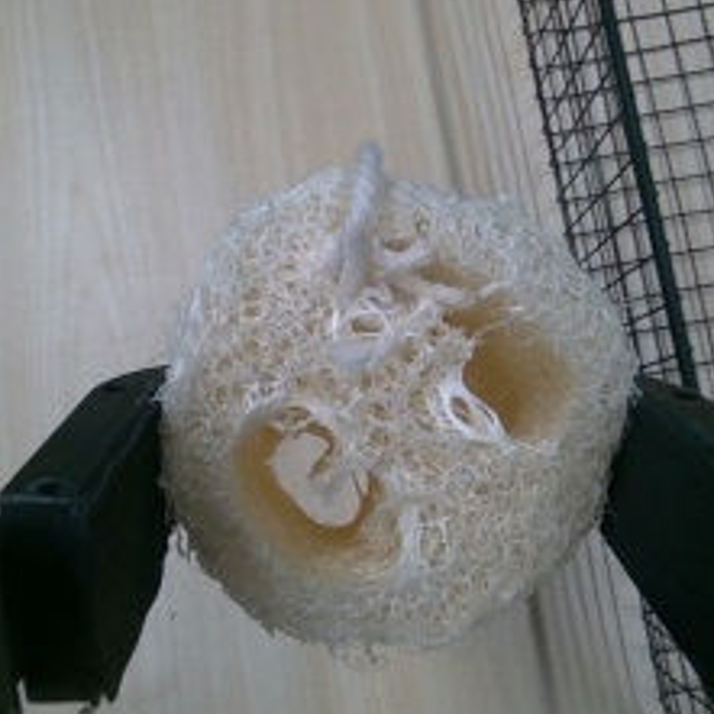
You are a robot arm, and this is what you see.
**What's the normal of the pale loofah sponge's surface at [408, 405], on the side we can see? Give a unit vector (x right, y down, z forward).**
x=0.09, y=0.08, z=-0.99

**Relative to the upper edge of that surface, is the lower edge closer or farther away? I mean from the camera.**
farther away

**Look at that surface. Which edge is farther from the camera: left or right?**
the right edge

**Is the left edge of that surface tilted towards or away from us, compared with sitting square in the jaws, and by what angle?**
2 degrees towards us

